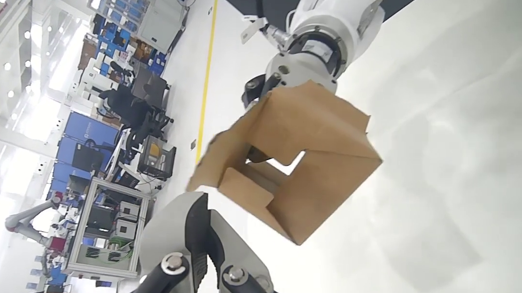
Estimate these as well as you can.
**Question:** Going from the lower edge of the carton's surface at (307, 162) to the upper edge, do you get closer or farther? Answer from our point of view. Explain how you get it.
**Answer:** Normal (right, down, forward): (-0.09, 0.09, -0.99)
Result: closer

